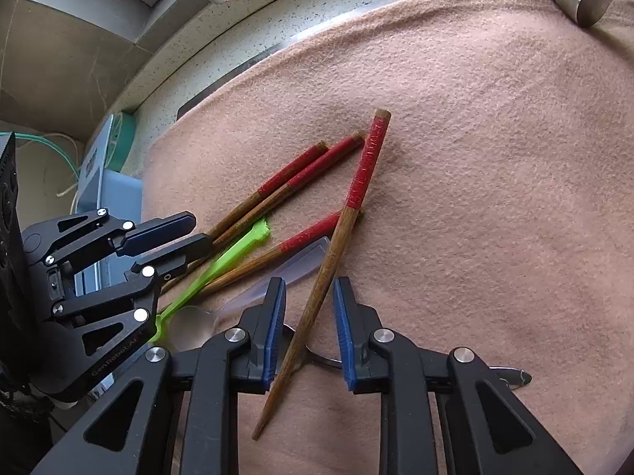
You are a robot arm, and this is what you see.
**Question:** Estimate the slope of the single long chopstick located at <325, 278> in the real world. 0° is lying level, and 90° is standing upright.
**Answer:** 3 degrees

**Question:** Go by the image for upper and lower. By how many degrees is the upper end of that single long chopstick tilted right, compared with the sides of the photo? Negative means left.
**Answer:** 21

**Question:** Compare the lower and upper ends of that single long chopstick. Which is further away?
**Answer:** Lower

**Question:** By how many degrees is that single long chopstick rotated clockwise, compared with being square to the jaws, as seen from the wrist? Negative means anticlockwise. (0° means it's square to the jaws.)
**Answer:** 19

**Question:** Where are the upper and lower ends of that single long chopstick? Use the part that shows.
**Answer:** <384, 109> and <255, 439>

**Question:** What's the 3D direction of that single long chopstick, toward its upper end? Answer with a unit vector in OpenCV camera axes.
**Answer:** x=0.33, y=-0.92, z=-0.21

